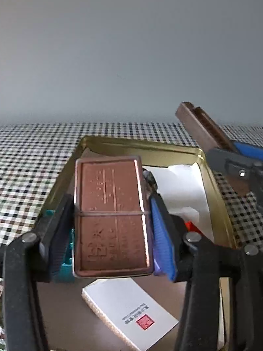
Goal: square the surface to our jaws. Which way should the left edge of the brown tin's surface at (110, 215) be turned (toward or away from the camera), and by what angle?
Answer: Turn it toward the camera by 3 degrees
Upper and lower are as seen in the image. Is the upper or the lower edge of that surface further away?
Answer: Upper
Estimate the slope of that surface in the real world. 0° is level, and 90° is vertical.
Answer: 22 degrees
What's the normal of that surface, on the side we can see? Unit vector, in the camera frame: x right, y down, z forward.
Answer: [0.06, -0.48, -0.87]
